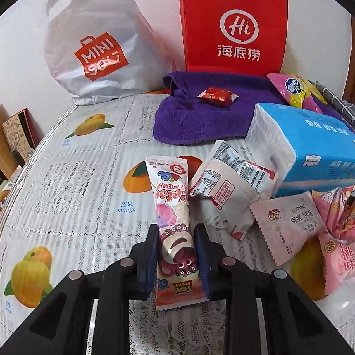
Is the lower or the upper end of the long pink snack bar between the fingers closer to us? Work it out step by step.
Ends: upper (166, 155); lower (182, 308)
Axis, lower to upper (right, down, forward): (-0.10, -0.83, 0.55)
Result: the lower end
